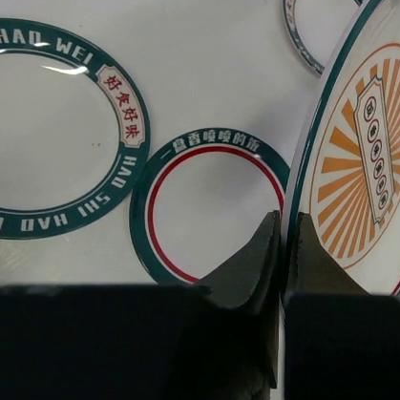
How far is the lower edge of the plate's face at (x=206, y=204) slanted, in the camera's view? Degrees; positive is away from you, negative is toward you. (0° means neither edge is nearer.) -5
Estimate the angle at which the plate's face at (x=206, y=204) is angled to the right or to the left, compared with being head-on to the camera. right by 19°
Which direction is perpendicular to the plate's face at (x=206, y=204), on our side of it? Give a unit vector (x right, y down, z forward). x=0.31, y=-0.09, z=-0.95
